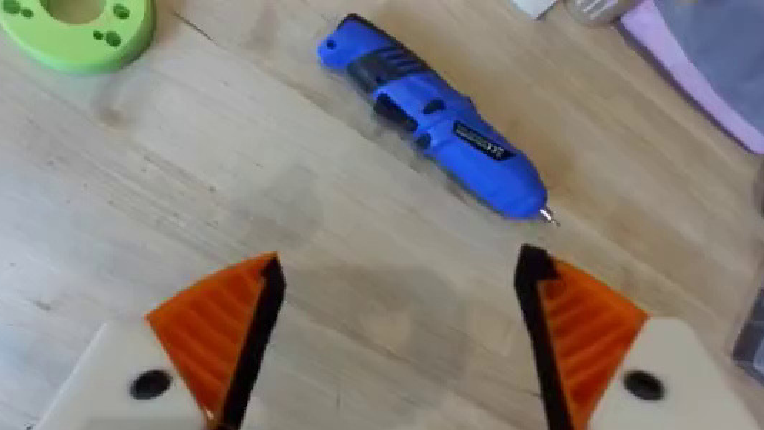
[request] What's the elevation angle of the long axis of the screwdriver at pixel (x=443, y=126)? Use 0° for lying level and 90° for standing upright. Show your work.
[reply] Ends: left (x=331, y=27); right (x=550, y=221)
Axis, right to left (right, down, forward): [-0.76, -0.64, -0.10]
Up: [0.29, -0.14, -0.95]
Result: 2°
